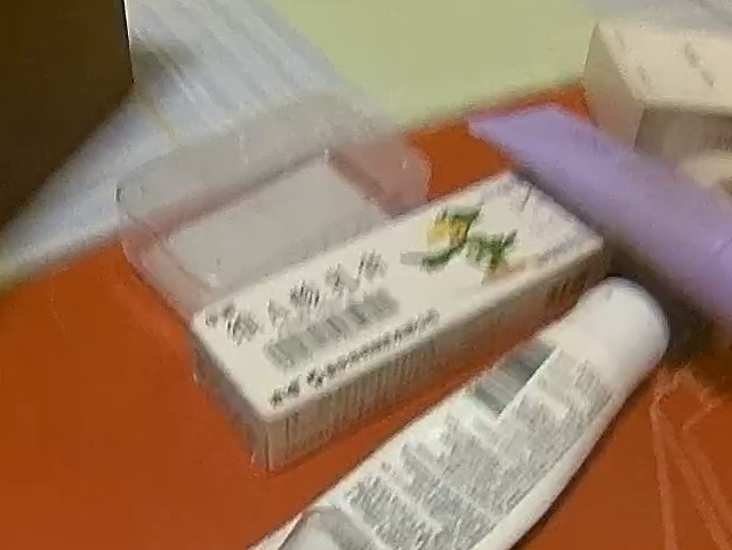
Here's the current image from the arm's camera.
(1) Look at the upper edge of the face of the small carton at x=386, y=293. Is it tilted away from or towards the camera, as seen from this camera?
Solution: away from the camera
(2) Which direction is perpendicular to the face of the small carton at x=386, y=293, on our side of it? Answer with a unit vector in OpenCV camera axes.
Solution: (0.08, -0.68, -0.73)
